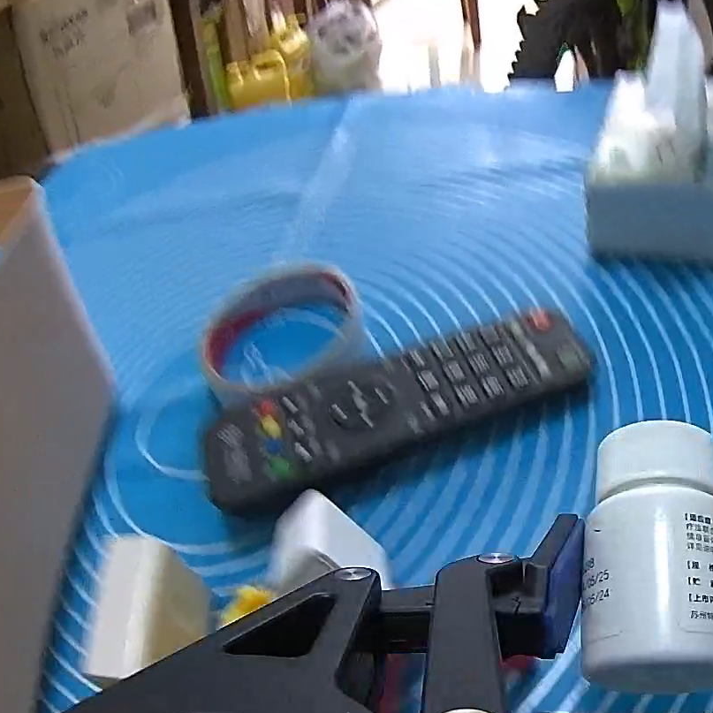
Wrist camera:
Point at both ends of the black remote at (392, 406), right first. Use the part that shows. (585, 337) and (203, 479)
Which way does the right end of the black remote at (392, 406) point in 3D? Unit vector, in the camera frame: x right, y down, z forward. (0.95, -0.32, 0.05)
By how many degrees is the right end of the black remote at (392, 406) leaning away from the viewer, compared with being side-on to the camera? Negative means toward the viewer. 5
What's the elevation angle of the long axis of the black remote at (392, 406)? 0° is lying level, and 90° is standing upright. 3 degrees
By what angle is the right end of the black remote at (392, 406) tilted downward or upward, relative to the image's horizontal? 20 degrees upward
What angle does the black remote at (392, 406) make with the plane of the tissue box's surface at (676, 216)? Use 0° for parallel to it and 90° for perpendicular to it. 37 degrees
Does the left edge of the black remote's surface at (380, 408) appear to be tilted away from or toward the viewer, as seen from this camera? Away from the viewer
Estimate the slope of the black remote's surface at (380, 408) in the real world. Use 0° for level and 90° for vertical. 4 degrees
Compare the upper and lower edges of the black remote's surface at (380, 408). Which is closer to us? The lower edge
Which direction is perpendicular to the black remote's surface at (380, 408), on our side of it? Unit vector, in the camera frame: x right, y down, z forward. (-0.19, -0.69, -0.70)
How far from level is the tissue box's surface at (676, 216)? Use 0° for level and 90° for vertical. 86 degrees
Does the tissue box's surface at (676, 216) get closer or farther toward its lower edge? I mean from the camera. Farther
